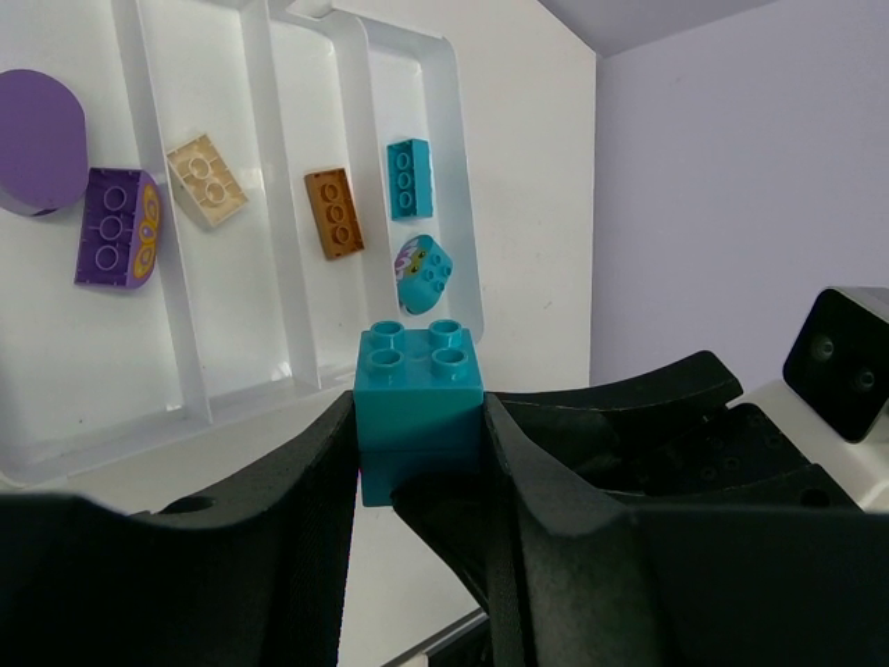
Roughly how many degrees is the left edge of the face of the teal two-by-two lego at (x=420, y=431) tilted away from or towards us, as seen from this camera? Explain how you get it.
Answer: Normal (right, down, forward): x=0.09, y=0.45, z=-0.89
Result: 4° towards
